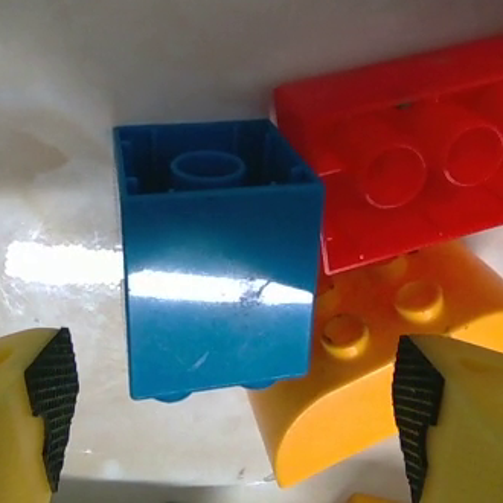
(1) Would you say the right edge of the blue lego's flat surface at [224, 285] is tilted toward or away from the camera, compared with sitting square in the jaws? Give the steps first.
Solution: Normal (right, down, forward): x=0.25, y=0.50, z=-0.83
Line between the fingertips: x=1.00, y=0.00, z=0.03
Result: Away from the camera.
